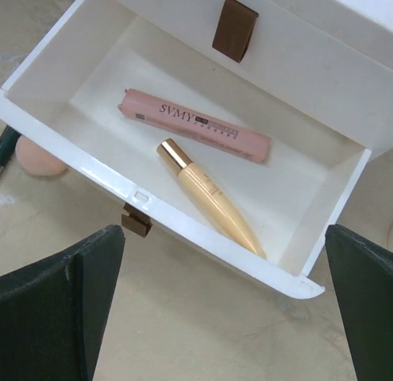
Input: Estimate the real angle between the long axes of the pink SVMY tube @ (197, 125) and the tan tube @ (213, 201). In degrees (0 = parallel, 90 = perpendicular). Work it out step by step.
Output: Ends: left (121, 98); right (268, 151)
Axis, right to left (right, down, forward): x=-0.94, y=-0.33, z=0.05
Other ends: upper (161, 143); lower (264, 258)
Other axis, lower to upper: x=-0.65, y=-0.74, z=0.15
Result: 29°.
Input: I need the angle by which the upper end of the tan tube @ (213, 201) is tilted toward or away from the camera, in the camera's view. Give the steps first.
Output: Ends: upper (161, 143); lower (264, 258)
Axis, lower to upper (right, down, forward): x=-0.65, y=-0.74, z=0.15
Result: Away by 6°.
